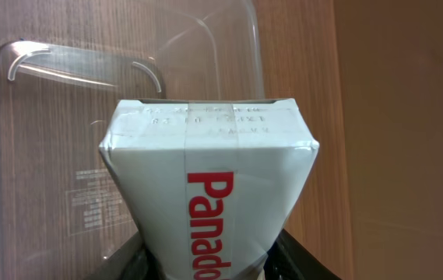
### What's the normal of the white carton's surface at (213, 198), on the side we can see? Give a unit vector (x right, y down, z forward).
x=0.09, y=0.46, z=-0.89

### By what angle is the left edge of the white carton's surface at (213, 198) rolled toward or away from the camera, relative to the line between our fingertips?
toward the camera by 5 degrees

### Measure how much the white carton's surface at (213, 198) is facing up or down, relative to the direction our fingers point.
down by 2 degrees

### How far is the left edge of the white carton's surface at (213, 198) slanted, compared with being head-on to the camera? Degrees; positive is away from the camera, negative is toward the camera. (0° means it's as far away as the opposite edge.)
-5

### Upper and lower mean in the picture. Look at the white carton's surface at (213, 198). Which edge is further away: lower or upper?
the lower edge

